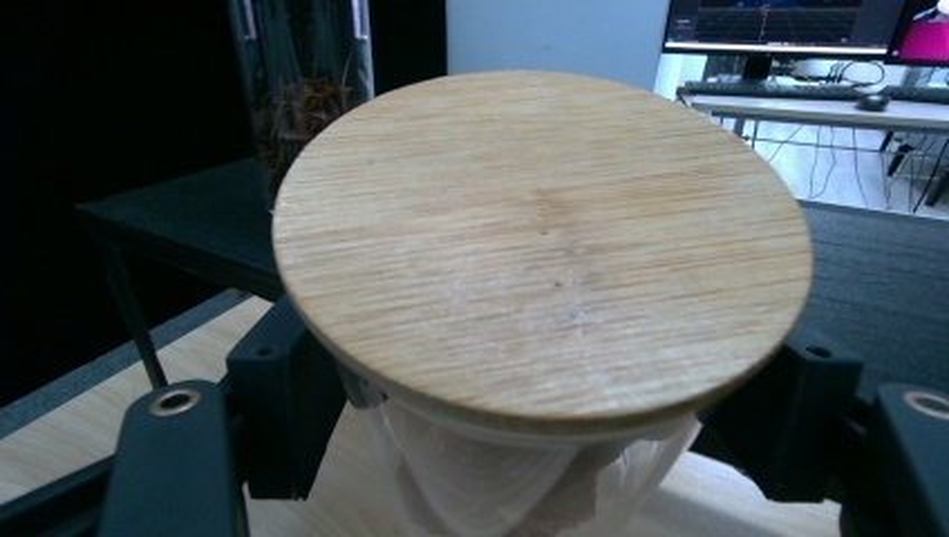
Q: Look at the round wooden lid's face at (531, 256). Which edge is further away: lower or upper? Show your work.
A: Normal (right, down, forward): [0.02, -0.69, -0.73]
Result: The upper edge
